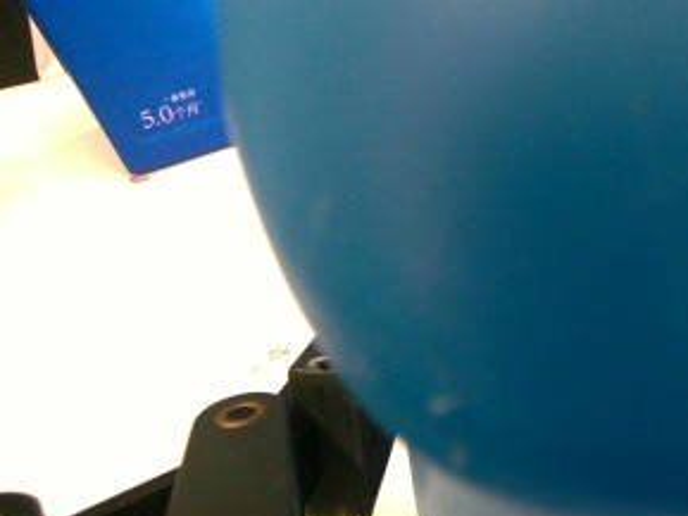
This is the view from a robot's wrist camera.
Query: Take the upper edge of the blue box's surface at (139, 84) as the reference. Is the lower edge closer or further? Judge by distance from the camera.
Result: further
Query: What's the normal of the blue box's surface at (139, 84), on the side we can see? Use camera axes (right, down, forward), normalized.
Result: (0.39, 0.48, -0.79)
